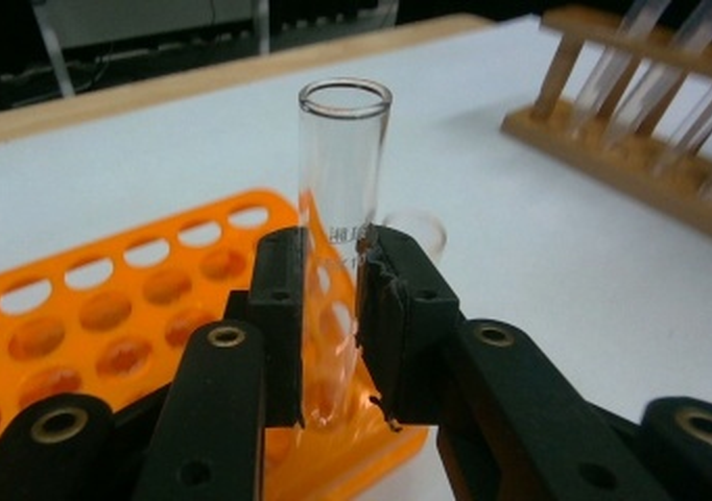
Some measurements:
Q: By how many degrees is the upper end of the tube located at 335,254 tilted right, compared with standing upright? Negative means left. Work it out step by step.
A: Ends: upper 350,79; lower 319,428
Axis, lower to upper (right, down, forward): (0.10, -0.84, -0.53)
Up: (0.12, -0.72, -0.68)
Result: -1
